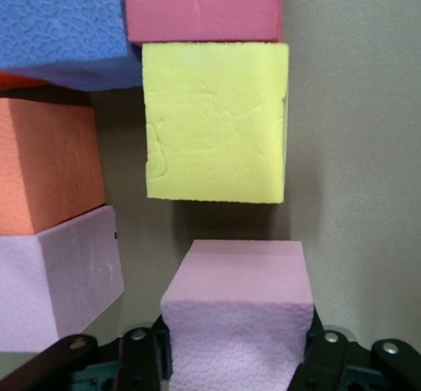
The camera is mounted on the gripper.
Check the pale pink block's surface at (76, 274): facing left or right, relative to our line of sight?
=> right
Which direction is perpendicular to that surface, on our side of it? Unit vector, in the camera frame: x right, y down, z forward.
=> (0.97, -0.01, -0.24)
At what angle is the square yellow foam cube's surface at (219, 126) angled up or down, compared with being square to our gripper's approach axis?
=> 6 degrees down
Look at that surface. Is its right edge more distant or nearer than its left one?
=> nearer
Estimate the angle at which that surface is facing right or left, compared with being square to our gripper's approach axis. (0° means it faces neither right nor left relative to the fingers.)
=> 5 degrees left
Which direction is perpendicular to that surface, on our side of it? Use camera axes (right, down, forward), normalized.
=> (-0.24, 0.19, -0.95)
